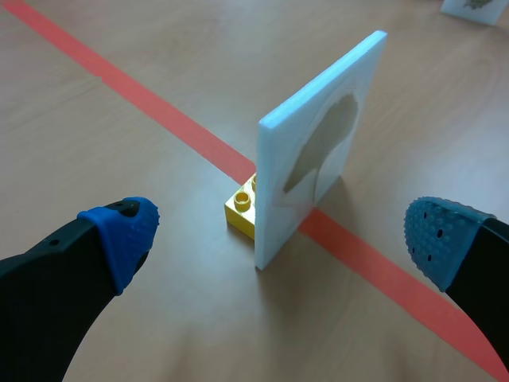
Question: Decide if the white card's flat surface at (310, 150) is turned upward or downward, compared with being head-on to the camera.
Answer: down

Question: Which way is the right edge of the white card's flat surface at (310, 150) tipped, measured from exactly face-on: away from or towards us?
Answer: away

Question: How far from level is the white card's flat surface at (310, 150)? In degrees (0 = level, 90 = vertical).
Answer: 87°

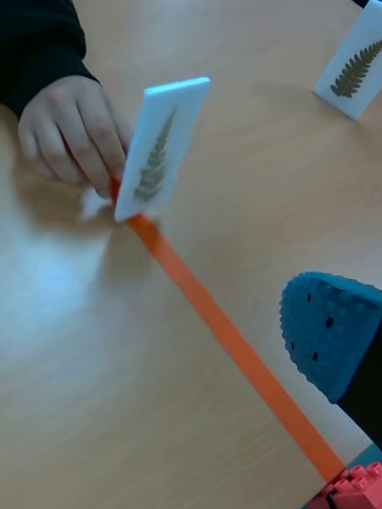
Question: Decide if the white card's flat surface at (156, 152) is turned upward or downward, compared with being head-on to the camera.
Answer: down

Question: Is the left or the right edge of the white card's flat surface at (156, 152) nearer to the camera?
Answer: left

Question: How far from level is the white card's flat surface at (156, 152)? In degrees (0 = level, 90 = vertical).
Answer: 83°

